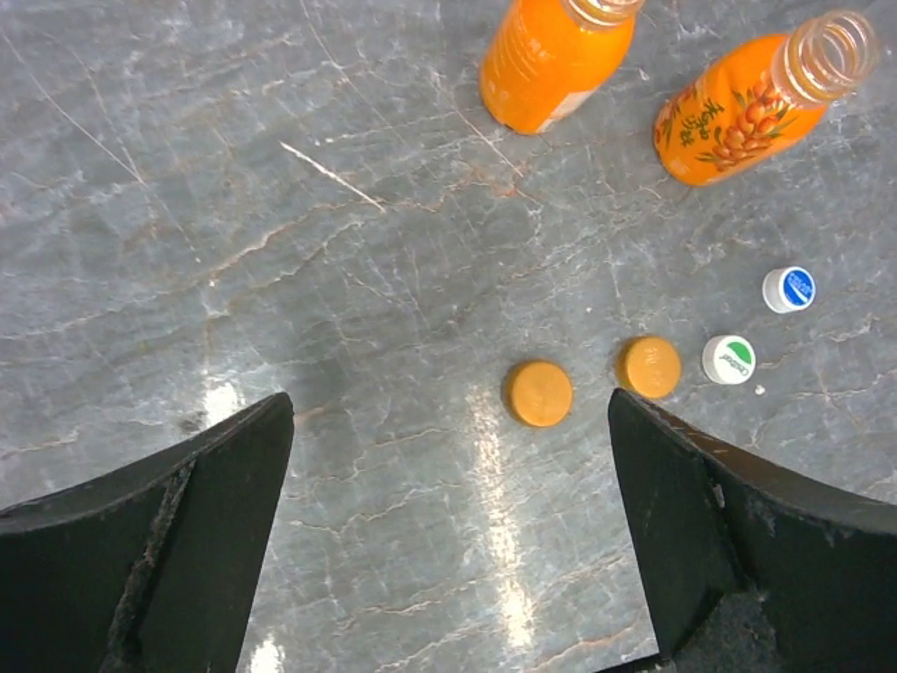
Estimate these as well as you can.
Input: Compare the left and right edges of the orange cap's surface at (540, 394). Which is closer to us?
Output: the left edge
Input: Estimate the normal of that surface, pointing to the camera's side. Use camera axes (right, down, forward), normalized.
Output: (0.19, -0.08, -0.98)
